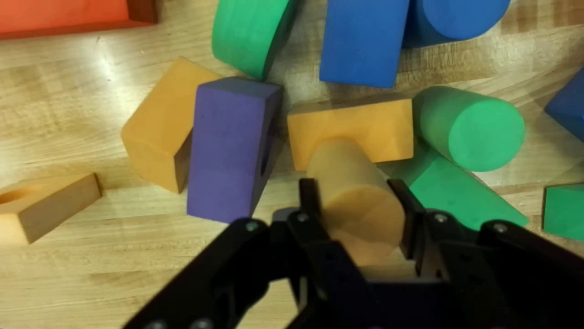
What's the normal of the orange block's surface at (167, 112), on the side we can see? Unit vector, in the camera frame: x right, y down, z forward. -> (0.20, -0.40, -0.89)
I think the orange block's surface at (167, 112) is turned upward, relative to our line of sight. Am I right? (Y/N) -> Y
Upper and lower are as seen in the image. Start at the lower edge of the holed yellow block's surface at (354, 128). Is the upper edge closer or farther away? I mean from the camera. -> Closer.
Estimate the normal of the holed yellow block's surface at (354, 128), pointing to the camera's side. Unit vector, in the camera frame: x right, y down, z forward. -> (-0.09, 0.29, -0.95)
